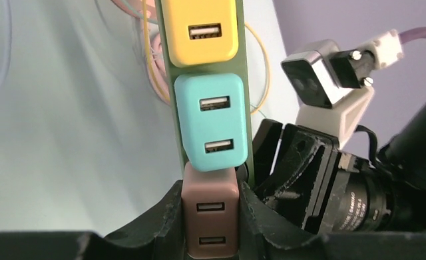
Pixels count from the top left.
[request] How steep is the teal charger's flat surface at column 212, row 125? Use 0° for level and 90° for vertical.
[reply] 42°
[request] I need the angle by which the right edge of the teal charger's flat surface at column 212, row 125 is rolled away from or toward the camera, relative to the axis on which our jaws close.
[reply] away by 6°
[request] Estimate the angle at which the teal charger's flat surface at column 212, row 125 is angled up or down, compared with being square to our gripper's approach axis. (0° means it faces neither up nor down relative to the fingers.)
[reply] up by 32°
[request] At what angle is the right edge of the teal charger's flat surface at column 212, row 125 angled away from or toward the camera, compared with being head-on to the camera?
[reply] away by 6°
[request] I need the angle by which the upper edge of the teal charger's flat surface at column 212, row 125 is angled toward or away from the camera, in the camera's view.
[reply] toward by 13°
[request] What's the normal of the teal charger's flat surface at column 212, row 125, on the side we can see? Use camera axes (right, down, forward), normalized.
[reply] [0.10, 0.24, -0.96]
